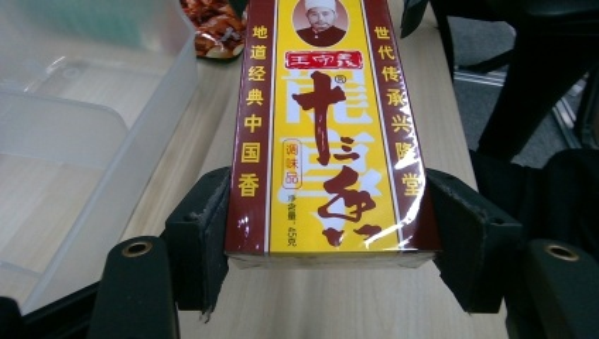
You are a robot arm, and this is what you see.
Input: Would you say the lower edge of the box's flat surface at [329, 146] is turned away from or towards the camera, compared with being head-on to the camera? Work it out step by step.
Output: Normal (right, down, forward): (0.01, -0.38, -0.93)
Result: Towards.
